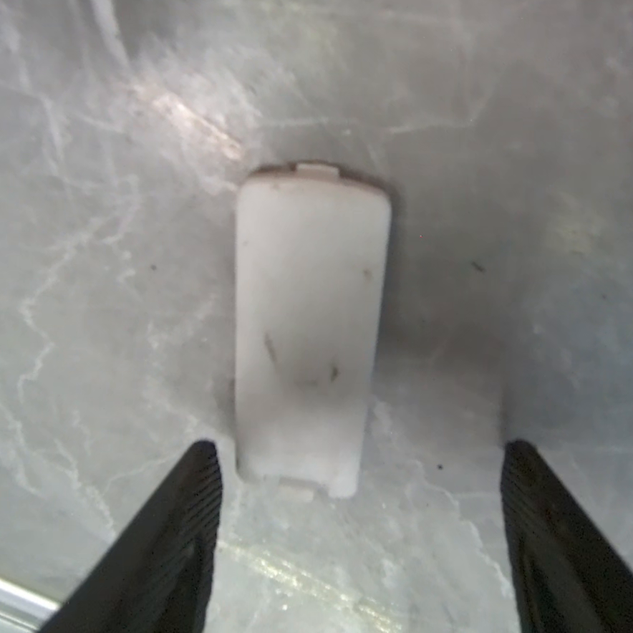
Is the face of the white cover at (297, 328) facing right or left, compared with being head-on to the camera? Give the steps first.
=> Normal (right, down, forward): x=-0.14, y=0.54, z=-0.83
Result: left
